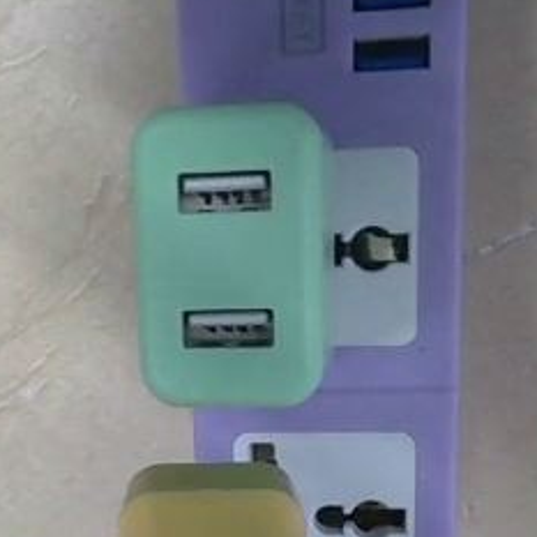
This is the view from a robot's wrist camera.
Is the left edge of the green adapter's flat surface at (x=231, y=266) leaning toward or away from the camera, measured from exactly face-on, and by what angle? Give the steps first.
Normal (right, down, forward): [0.00, 0.10, -1.00]
Result: 2 degrees away

